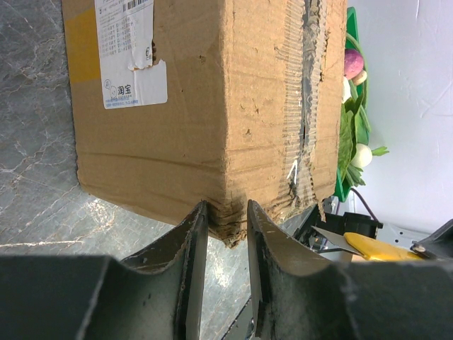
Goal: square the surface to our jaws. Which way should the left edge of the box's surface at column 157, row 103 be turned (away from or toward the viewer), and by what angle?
turn it 40° toward the viewer
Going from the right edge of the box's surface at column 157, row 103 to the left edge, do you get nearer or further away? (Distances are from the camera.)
further away
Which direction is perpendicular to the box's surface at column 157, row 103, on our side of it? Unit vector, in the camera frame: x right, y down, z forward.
x=-0.65, y=0.17, z=-0.74
